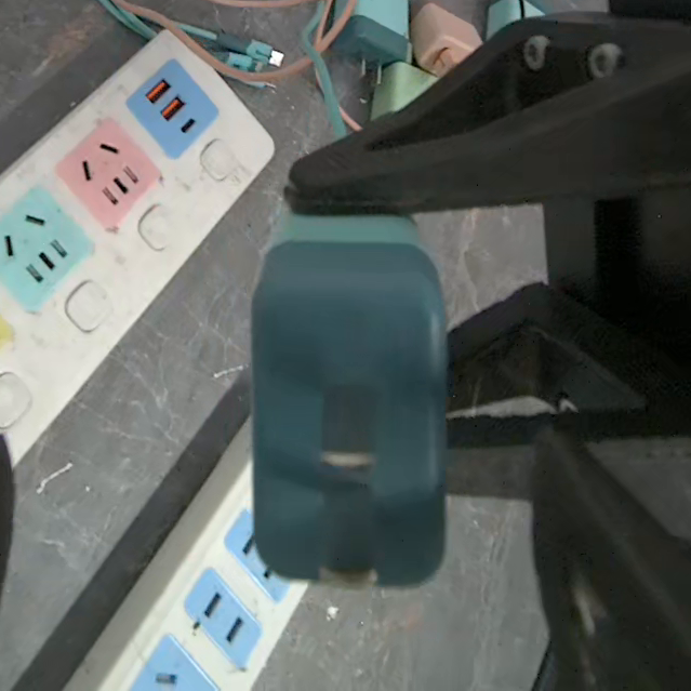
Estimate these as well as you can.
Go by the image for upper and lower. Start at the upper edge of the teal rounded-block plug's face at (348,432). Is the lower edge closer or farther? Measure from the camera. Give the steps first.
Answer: Normal (right, down, forward): [0.02, 0.36, -0.93]
Result: Farther
